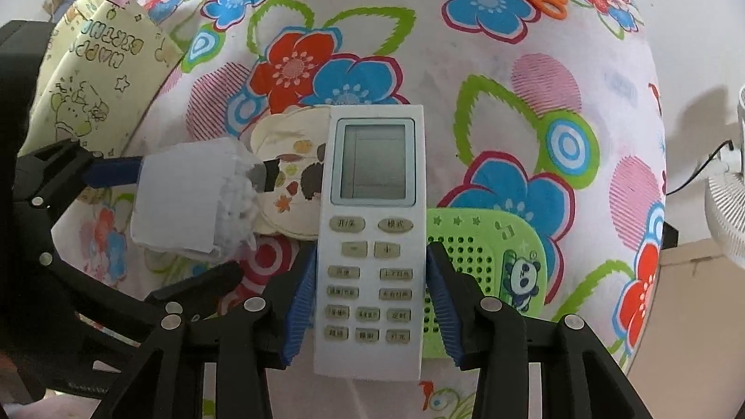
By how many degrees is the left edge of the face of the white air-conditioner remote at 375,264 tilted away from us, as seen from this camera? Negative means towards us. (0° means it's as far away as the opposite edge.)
7
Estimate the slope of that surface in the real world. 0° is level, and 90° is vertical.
5°
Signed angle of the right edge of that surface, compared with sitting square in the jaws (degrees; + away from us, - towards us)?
-8
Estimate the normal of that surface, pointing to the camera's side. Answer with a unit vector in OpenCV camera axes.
[-0.12, -0.27, -0.96]
